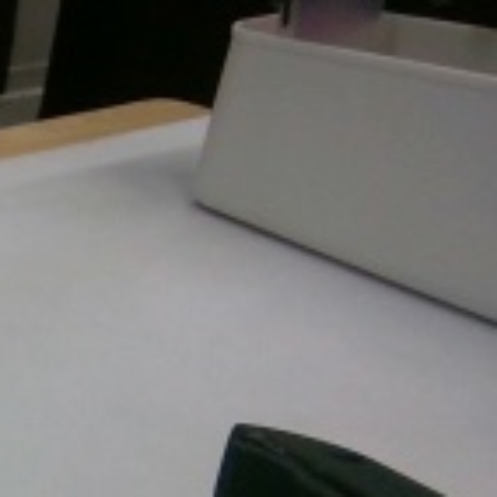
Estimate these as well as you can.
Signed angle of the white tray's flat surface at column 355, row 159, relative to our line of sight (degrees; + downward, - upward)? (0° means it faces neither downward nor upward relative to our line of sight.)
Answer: 11
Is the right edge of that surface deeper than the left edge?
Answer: no
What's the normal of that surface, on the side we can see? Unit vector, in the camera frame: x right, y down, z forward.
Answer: (-0.55, 0.23, -0.80)
